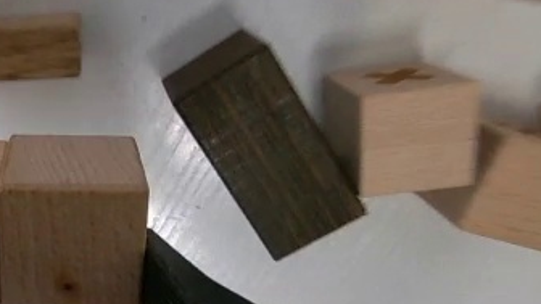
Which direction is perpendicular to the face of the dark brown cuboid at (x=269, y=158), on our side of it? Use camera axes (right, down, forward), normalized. (0.23, 0.32, -0.92)
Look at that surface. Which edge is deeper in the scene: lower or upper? The lower edge
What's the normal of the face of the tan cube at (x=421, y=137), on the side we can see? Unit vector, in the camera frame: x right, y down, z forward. (0.24, 0.32, -0.92)
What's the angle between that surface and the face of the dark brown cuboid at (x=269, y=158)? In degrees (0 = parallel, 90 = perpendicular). 1 deg
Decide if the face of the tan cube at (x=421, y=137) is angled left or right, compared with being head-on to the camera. Right
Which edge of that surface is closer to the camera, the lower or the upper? The upper edge
